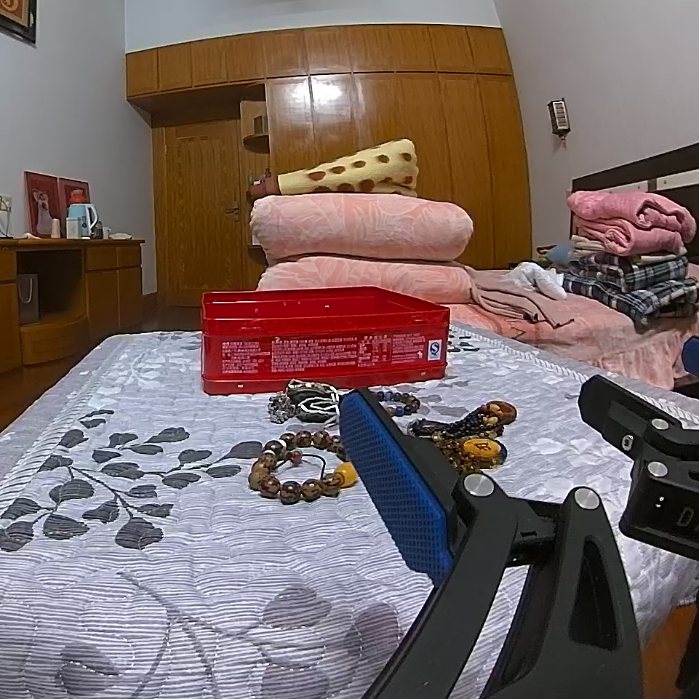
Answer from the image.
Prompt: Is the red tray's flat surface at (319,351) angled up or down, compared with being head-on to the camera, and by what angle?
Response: 13 degrees down

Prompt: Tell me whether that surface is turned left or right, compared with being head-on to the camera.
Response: Right

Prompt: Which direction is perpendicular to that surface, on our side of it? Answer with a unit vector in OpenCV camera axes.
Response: [0.32, 0.22, -0.92]

